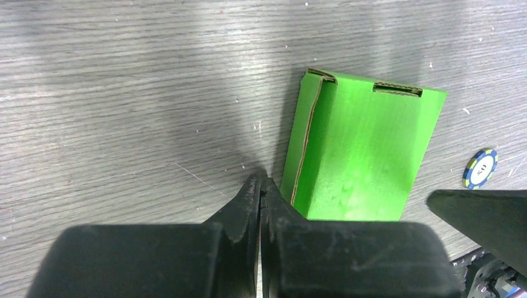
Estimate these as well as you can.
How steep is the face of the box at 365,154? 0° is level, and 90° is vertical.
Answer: 0 degrees
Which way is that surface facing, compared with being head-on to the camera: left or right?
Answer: right
